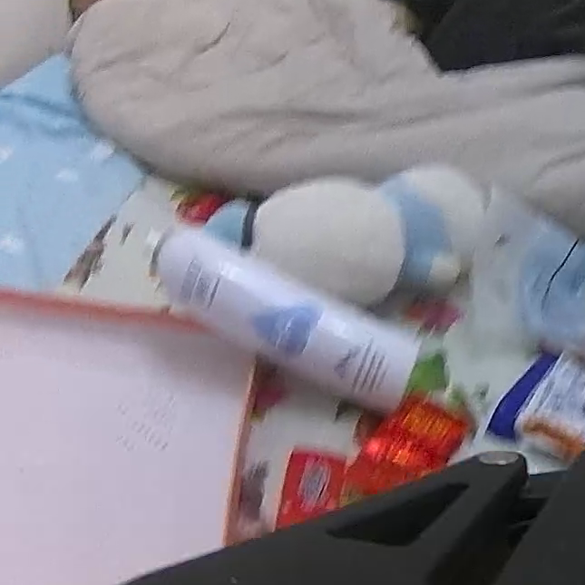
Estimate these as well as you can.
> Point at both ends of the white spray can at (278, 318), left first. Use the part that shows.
(153, 243) and (410, 387)
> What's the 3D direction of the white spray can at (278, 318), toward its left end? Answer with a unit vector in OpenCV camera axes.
[-0.88, -0.44, 0.16]
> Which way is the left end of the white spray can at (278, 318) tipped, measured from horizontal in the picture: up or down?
Up.
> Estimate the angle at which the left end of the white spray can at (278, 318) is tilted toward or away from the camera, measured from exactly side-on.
Away from the camera by 10 degrees.
